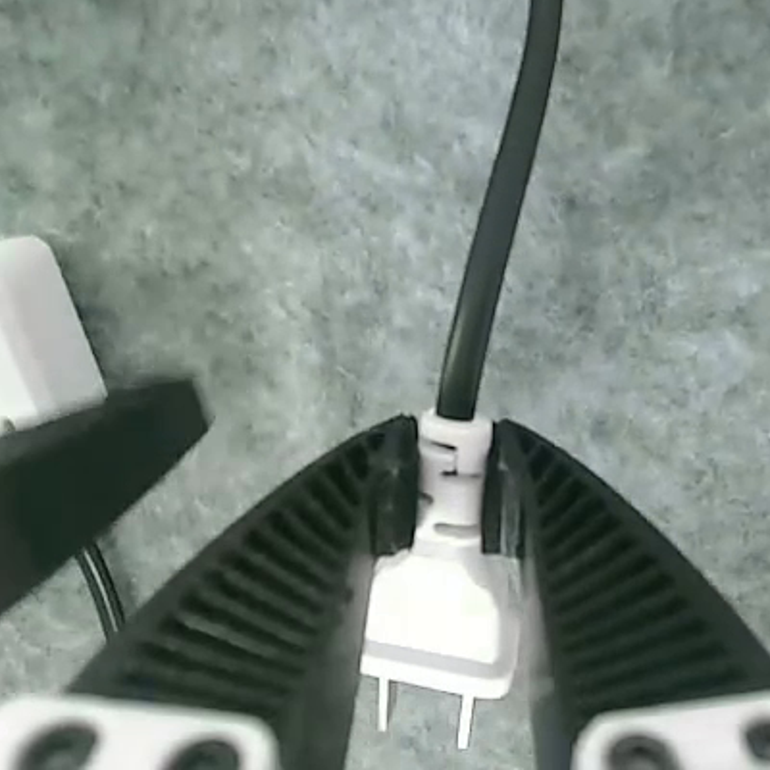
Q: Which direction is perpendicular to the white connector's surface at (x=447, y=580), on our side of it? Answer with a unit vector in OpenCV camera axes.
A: x=-0.22, y=0.30, z=-0.93
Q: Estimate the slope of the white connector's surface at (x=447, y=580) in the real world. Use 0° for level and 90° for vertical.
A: 4°
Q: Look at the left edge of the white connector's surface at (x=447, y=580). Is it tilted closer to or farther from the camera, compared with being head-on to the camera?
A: Farther
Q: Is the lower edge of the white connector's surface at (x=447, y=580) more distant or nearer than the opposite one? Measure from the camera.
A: More distant
